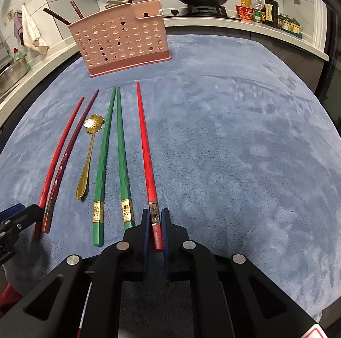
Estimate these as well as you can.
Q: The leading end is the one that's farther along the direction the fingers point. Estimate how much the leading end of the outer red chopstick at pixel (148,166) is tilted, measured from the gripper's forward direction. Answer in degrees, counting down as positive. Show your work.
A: Ends: upper (137,82); lower (159,251)
Axis, lower to upper (right, down, forward): x=-0.18, y=-0.83, z=0.53
Fingers: x=-0.09, y=-0.22, z=0.97
Result: -44
